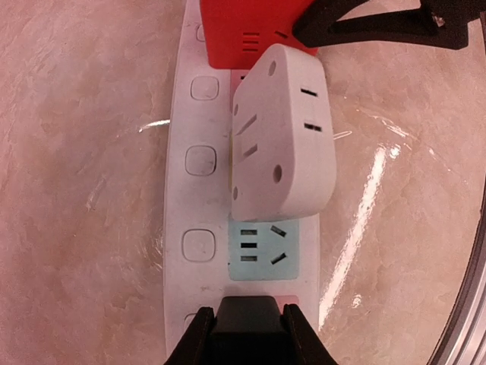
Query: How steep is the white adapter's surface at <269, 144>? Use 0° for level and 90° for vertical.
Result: 67°.
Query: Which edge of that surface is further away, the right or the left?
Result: Left.
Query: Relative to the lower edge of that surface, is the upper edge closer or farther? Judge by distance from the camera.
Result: Farther.
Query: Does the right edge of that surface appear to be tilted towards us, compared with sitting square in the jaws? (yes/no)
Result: Yes.
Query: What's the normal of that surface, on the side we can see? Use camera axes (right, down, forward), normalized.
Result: x=-0.91, y=-0.08, z=-0.40
